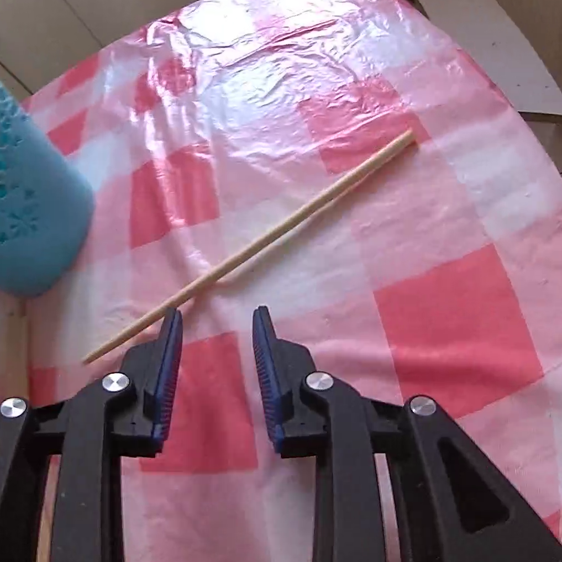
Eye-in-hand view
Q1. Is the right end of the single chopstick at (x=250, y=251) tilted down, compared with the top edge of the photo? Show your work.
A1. Ends: right (x=413, y=134); left (x=82, y=361)
Result: No

